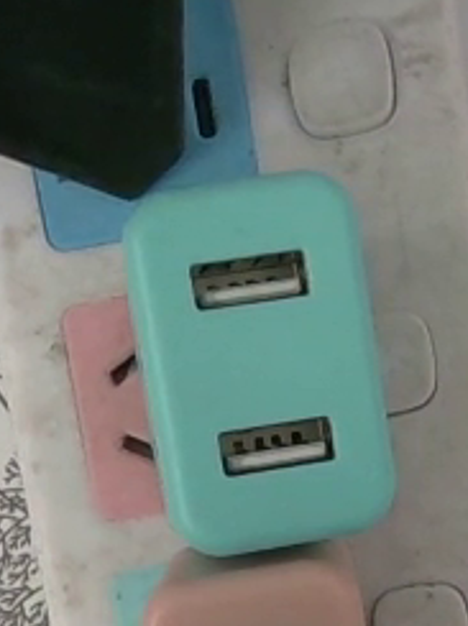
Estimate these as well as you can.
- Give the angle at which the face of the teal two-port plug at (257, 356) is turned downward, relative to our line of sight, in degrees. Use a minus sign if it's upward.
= -5
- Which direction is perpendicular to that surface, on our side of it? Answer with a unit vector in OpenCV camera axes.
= (-0.02, -0.13, -0.99)
